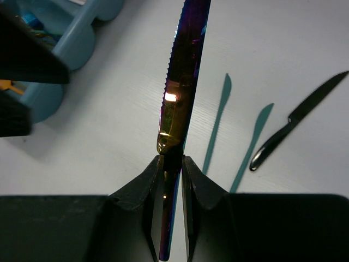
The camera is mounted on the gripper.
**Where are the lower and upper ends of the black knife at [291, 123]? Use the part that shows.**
[248, 168] and [344, 68]

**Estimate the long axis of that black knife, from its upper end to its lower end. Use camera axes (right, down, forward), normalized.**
[-0.70, 0.71, -0.03]

